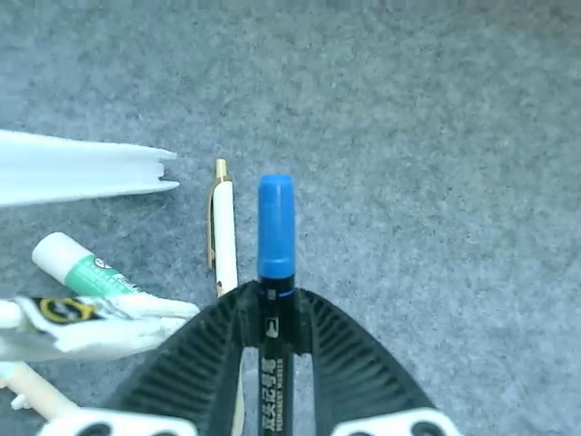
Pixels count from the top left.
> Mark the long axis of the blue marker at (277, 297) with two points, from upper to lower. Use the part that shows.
(277, 175) and (276, 435)
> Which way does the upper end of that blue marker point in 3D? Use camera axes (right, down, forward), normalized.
x=0.01, y=-0.99, z=-0.15
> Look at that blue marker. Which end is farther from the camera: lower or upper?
lower
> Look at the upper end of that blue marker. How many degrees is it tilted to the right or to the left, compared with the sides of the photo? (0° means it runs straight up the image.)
0 deg
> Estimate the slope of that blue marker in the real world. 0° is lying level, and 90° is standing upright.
21 deg
